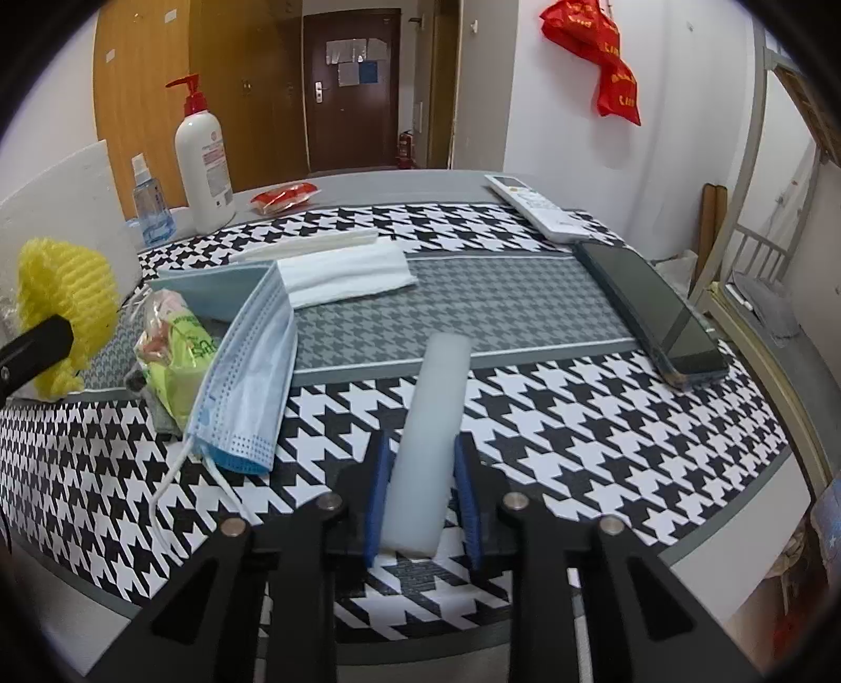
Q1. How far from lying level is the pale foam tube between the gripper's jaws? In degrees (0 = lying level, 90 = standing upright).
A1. 1°

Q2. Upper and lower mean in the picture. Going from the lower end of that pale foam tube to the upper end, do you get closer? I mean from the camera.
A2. No

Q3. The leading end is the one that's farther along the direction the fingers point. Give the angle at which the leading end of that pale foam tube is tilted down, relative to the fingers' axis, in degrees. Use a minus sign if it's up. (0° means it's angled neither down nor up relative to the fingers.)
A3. -33

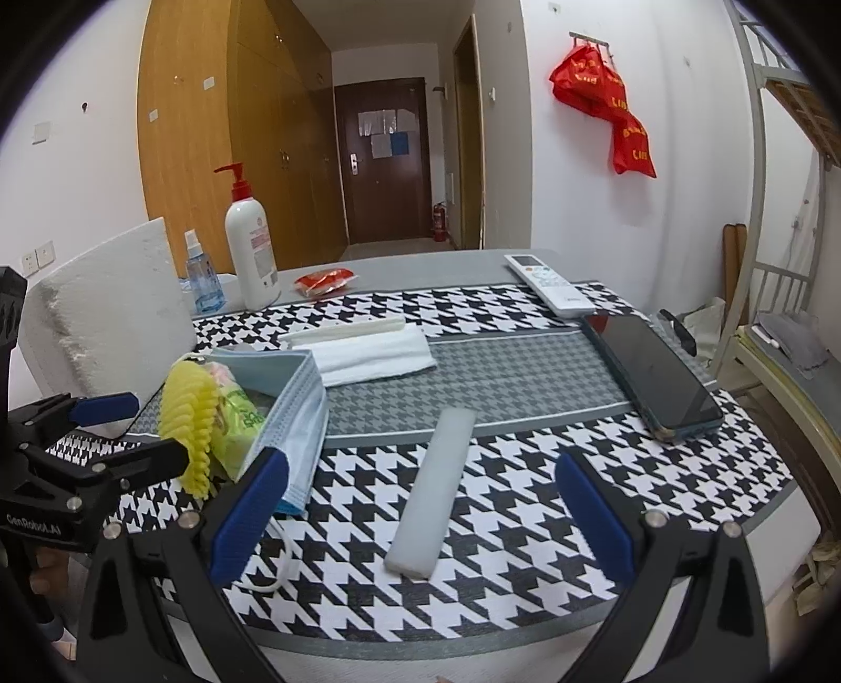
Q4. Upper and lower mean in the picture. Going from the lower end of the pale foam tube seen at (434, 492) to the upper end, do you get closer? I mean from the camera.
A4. No

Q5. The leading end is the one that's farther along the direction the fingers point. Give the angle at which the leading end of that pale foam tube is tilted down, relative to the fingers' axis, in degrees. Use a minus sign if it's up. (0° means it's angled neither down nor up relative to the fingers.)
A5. -21

